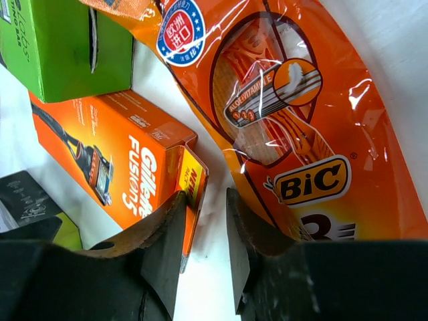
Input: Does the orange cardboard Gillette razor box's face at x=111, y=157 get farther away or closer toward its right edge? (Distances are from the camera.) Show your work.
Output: Normal (right, down, forward): (-0.62, 0.35, -0.70)
Result: Closer
